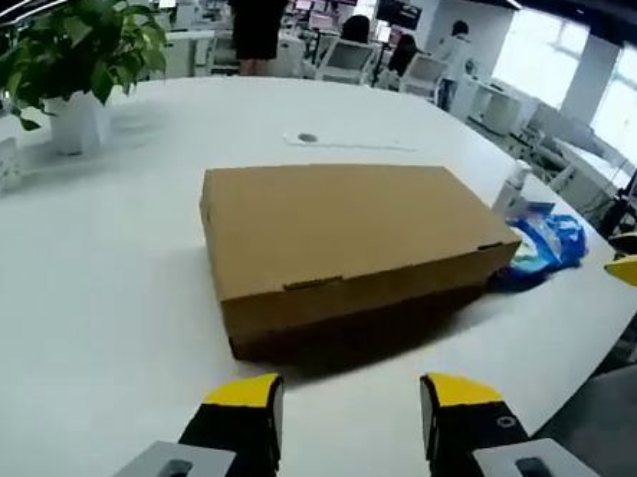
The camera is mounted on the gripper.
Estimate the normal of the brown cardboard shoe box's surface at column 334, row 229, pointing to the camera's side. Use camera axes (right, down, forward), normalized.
x=0.14, y=-0.73, z=-0.67
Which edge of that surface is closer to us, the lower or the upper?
lower
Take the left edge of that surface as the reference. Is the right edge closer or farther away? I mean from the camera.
farther away
